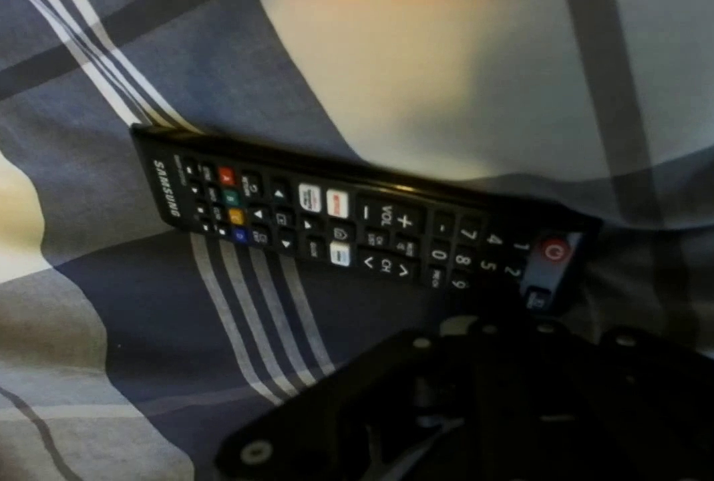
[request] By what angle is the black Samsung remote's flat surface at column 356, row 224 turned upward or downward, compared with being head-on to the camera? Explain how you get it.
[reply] Normal (right, down, forward): [-0.45, 0.44, -0.77]
Result: Down by 28 deg
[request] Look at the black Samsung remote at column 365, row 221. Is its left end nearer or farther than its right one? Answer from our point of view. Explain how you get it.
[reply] Ends: left column 124, row 165; right column 587, row 272
Axis, right to left (right, down, forward): [-0.89, -0.22, 0.40]
Result: Farther
